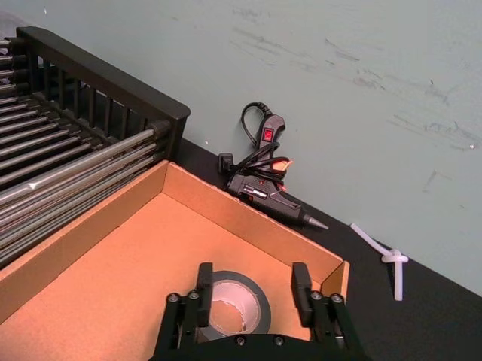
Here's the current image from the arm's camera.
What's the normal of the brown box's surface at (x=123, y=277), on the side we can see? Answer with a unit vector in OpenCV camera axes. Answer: x=0.32, y=-0.76, z=-0.56
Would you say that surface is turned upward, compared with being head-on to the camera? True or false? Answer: true
